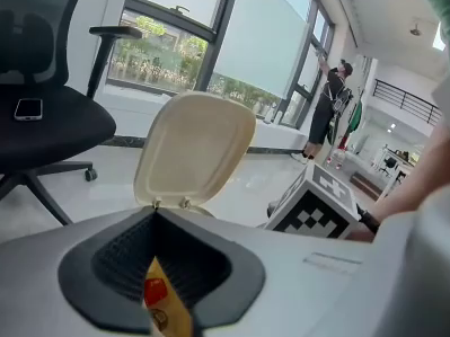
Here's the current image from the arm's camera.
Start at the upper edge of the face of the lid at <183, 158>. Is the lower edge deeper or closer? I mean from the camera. deeper
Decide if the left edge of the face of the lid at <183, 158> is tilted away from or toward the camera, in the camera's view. toward
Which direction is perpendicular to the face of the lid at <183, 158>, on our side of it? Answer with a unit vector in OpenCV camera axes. [0.51, 0.66, -0.54]
